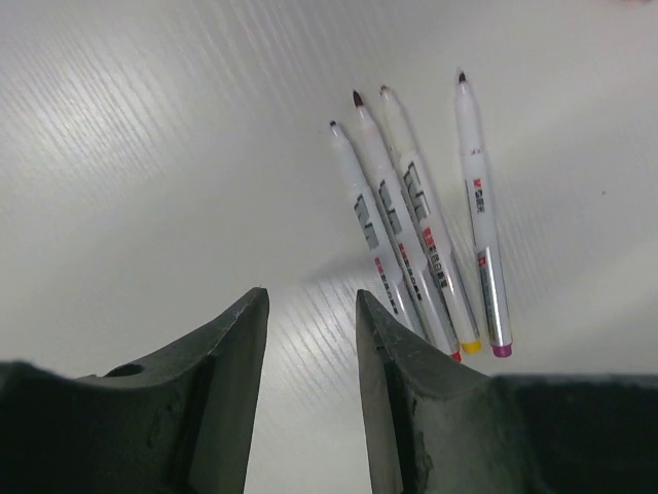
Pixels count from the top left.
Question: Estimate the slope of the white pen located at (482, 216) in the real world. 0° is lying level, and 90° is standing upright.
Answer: 2 deg

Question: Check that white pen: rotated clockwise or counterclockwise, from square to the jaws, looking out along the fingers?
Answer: counterclockwise

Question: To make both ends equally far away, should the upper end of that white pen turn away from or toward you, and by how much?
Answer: turn it 14 deg away from me

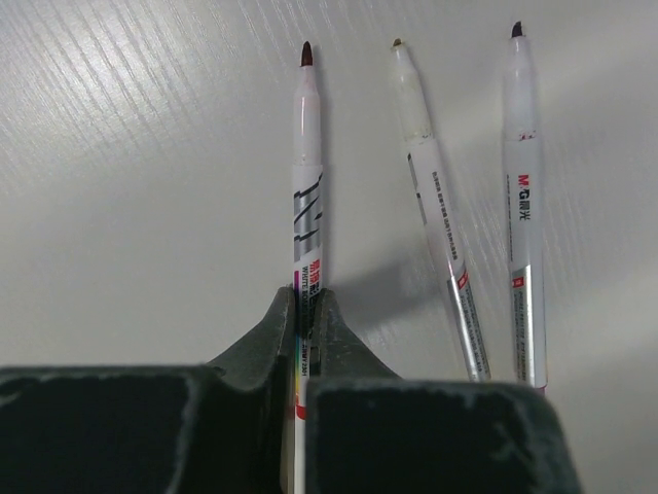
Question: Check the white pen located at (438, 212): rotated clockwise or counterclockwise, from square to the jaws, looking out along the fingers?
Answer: counterclockwise

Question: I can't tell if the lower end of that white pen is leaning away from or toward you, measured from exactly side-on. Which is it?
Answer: away from me

